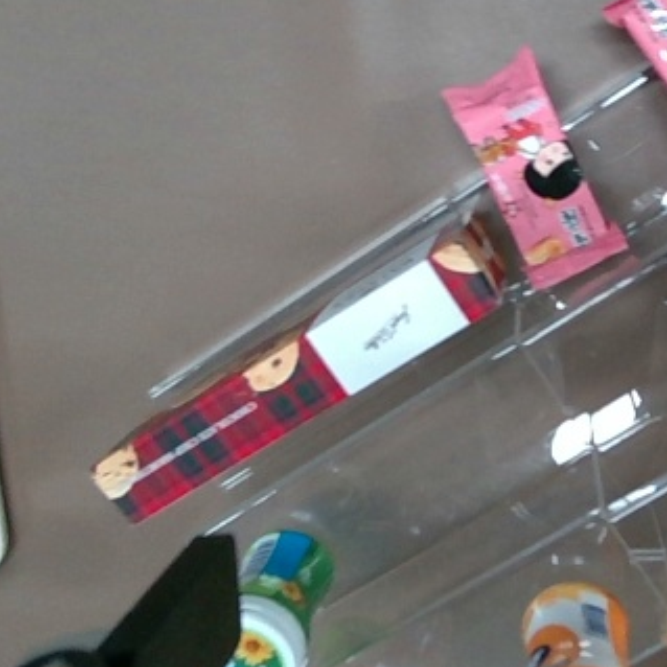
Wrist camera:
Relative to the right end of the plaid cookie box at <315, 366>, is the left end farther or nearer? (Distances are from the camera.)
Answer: farther
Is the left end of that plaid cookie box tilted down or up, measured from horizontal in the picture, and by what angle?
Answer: 32 degrees down
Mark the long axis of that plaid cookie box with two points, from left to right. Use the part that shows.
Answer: <105, 499> and <497, 250>
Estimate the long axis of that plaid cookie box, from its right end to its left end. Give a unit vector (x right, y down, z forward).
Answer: x=-0.78, y=0.51, z=0.36
